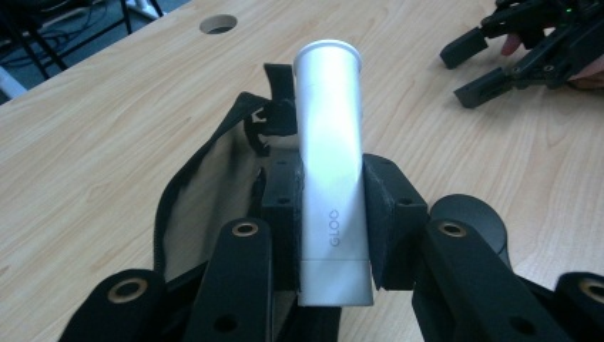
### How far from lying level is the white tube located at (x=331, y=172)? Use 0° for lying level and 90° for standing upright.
16°.

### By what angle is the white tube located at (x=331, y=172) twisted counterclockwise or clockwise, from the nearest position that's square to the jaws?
2° counterclockwise.

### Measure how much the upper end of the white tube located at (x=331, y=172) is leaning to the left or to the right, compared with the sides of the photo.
3° to the left.

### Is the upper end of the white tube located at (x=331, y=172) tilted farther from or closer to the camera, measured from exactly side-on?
Farther from the camera.

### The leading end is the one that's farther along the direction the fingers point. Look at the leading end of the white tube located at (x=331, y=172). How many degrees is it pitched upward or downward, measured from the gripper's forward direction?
52° upward.

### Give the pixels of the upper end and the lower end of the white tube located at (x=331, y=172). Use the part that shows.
(x=323, y=40) and (x=339, y=305)

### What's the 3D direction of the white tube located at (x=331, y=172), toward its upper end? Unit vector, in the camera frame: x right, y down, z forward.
(-0.02, -0.94, 0.35)

